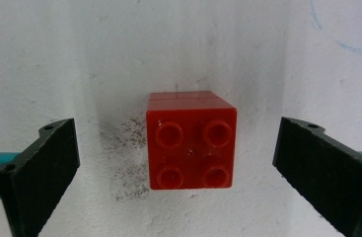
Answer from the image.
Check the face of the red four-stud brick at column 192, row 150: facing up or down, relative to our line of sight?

Down.

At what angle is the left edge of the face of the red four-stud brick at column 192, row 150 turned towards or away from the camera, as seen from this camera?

Towards the camera by 9°.

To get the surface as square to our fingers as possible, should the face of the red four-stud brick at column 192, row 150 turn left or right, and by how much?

Turn it right by 2°.

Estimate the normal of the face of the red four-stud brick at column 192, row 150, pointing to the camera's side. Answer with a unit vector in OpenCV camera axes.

x=0.10, y=0.22, z=-0.97

